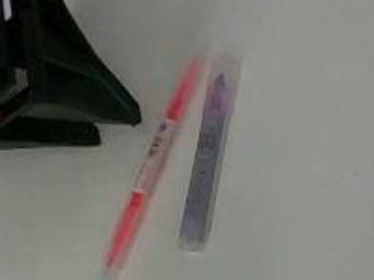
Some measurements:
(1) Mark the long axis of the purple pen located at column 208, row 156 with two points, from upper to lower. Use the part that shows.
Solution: column 226, row 58 and column 191, row 251
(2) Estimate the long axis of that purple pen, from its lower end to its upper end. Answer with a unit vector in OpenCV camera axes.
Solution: [0.15, -0.88, 0.46]
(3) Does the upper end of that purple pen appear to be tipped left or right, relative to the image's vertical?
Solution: right
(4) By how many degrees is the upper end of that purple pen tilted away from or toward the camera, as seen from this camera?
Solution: 27 deg away
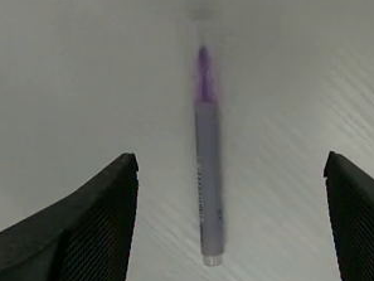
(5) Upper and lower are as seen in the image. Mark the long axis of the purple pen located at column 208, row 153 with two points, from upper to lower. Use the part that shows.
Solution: column 205, row 45 and column 212, row 265
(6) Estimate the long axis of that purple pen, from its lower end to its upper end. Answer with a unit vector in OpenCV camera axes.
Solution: [-0.04, -0.98, -0.17]
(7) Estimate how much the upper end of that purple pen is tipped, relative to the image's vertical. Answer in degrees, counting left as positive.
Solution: 2
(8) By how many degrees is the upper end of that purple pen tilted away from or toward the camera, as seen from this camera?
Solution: 12 deg toward
